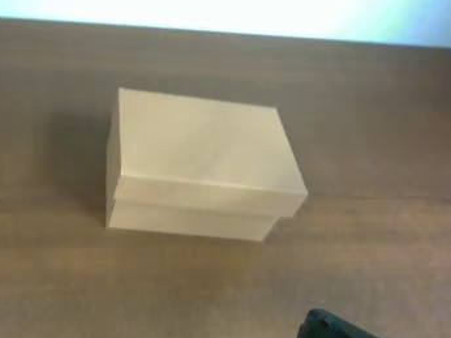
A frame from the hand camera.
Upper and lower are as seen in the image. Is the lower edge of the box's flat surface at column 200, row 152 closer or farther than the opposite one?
closer
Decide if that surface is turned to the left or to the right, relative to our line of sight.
to the right
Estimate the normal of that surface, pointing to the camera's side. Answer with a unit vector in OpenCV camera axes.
[0.35, -0.66, -0.67]
